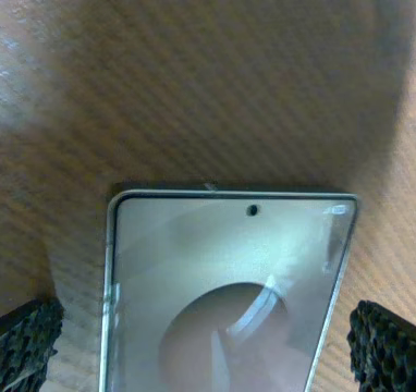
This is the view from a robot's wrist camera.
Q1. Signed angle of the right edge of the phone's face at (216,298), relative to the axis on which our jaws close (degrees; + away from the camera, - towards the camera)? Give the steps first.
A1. Normal (right, down, forward): (0.36, 0.32, -0.88)
Line between the fingertips: (1.00, 0.01, 0.01)
Result: 21

